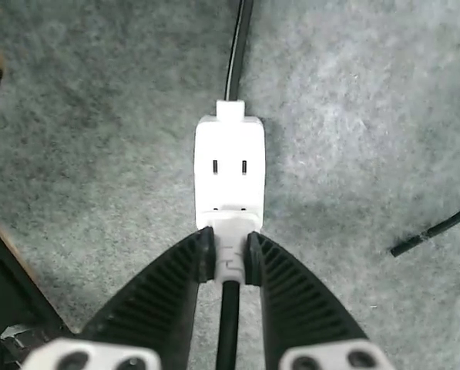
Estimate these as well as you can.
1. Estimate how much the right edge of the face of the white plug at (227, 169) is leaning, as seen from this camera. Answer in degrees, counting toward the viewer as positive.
4
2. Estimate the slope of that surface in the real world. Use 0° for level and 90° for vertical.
17°
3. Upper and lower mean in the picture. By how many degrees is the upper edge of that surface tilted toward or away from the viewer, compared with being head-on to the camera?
4° toward the viewer
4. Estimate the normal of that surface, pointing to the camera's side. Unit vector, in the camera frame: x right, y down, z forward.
x=-0.06, y=0.12, z=-0.99
